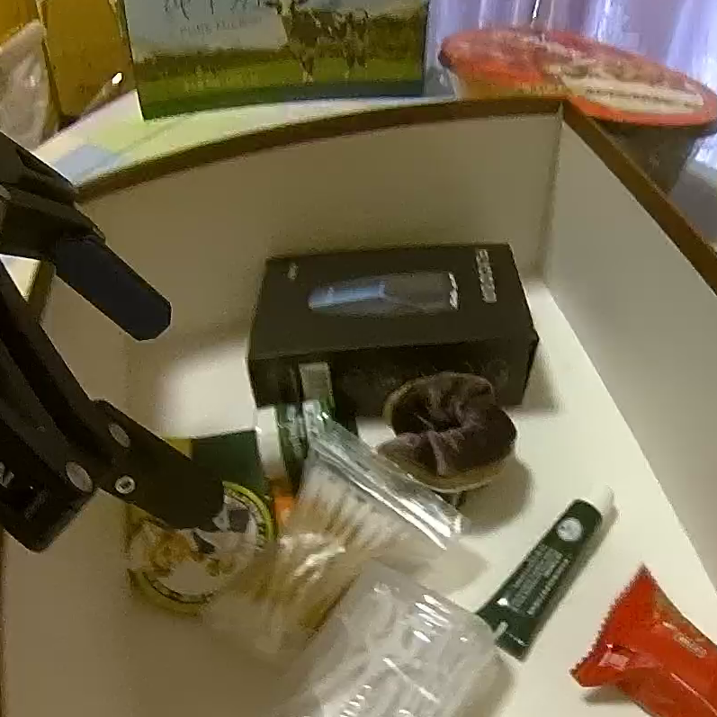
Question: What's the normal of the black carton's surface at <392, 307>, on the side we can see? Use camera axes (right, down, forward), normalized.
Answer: (-0.09, -0.71, -0.70)

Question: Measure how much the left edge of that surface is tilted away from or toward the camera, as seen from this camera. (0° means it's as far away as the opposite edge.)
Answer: 4° away from the camera

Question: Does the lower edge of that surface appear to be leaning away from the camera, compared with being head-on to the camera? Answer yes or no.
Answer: No

